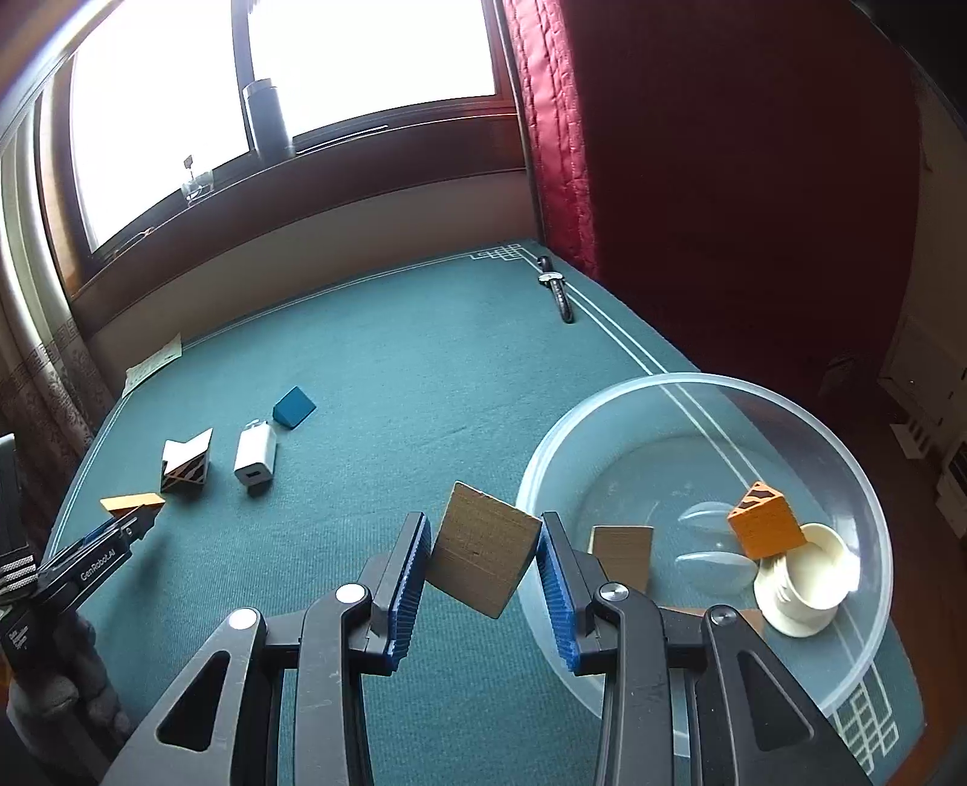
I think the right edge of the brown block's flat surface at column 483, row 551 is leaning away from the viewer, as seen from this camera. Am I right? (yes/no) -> No.
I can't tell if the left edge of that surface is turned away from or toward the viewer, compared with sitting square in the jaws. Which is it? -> Away.
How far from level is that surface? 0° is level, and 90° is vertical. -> 46°.
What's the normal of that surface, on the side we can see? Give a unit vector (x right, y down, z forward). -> [-0.29, -0.07, -0.95]
